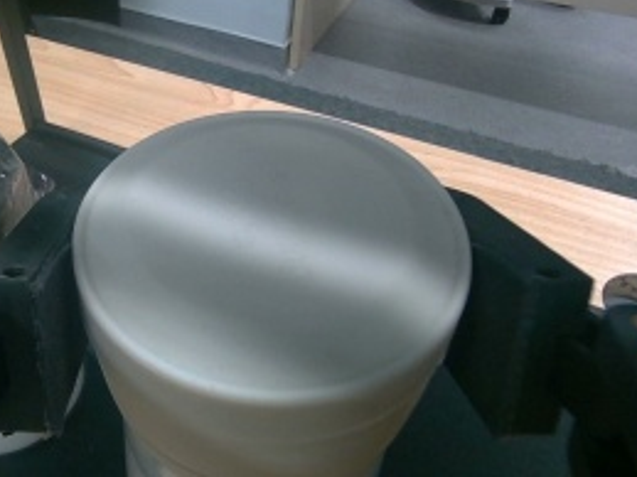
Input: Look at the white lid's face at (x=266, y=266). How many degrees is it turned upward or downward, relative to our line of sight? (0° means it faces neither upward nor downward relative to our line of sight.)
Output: up by 37 deg
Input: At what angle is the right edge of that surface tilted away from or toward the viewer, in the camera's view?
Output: away by 3 deg
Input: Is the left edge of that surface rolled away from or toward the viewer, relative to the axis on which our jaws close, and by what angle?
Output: away by 3 deg
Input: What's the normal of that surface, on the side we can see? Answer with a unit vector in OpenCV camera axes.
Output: x=0.11, y=-0.64, z=-0.76
